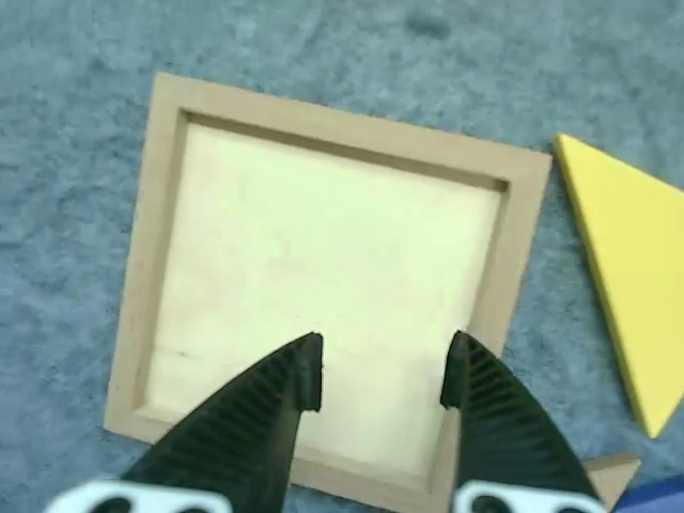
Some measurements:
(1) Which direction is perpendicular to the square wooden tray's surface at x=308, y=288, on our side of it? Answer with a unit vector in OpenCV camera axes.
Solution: (-0.14, 0.10, -0.99)
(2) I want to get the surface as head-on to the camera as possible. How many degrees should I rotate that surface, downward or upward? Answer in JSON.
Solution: {"turn": "up", "degrees": 10}
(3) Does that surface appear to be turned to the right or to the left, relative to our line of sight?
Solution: left
